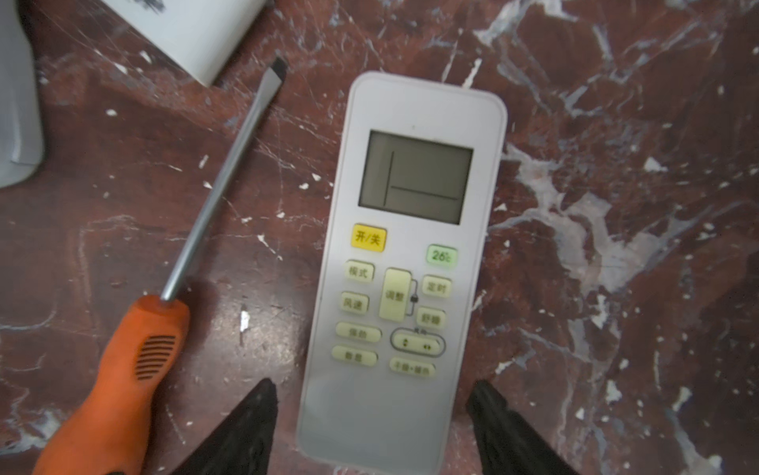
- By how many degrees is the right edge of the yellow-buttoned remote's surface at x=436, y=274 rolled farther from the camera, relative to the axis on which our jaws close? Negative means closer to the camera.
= -5
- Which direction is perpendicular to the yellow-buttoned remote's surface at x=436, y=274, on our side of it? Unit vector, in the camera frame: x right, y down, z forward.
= x=-0.05, y=0.06, z=-1.00
